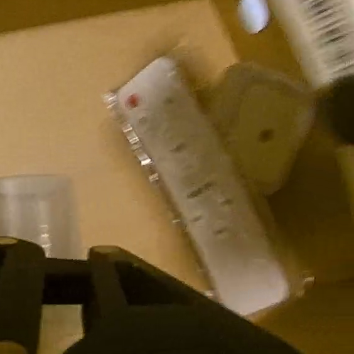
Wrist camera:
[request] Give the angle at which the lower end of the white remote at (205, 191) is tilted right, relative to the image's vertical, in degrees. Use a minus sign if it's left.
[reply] 26
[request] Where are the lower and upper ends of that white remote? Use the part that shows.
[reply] (256, 316) and (139, 72)
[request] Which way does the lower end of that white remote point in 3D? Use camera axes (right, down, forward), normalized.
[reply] x=0.49, y=0.87, z=-0.02
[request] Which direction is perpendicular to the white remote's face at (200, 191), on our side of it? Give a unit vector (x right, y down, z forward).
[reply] x=0.11, y=-0.08, z=-0.99
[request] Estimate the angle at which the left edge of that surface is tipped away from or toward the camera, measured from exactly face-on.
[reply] 9 degrees toward
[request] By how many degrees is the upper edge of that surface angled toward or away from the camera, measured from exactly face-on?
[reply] 3 degrees away
